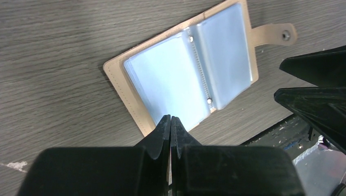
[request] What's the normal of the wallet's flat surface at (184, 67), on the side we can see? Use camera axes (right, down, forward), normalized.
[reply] [0.50, 0.31, -0.81]
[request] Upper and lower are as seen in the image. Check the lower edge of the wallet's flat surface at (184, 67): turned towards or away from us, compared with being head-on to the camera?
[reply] away from us
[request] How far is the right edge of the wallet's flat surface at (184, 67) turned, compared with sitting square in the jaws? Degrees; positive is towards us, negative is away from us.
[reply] -30
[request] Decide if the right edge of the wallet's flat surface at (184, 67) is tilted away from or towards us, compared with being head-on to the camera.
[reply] away from us
